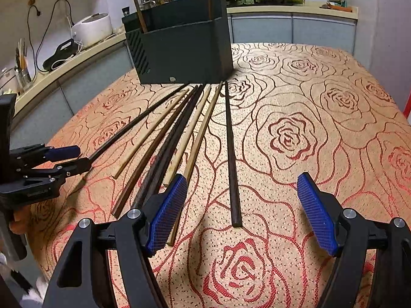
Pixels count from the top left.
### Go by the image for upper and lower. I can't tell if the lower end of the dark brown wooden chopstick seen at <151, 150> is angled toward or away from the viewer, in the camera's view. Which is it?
Toward.

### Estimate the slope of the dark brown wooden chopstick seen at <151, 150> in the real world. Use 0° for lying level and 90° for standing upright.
0 degrees.

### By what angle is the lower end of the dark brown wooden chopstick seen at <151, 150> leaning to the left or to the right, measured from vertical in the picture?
Left by 32 degrees.

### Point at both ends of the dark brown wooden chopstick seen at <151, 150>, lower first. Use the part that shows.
<114, 216> and <195, 87>

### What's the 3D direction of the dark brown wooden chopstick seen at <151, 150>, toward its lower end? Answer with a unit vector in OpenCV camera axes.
x=-0.29, y=0.73, z=-0.62

